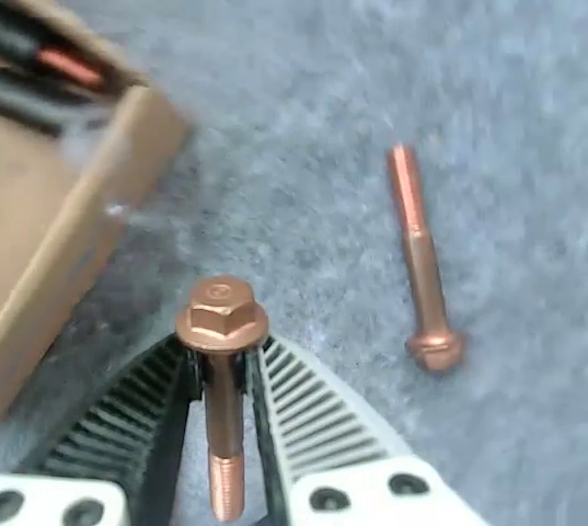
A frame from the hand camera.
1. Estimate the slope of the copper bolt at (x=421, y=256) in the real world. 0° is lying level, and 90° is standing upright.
5°
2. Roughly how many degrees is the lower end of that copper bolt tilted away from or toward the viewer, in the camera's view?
Away from the viewer by 5°
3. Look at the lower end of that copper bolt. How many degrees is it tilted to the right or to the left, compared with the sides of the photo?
To the right by 10°
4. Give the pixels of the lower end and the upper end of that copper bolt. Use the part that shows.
(x=442, y=370) and (x=400, y=144)
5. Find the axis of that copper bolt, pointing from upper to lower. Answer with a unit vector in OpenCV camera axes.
x=0.19, y=0.98, z=0.05
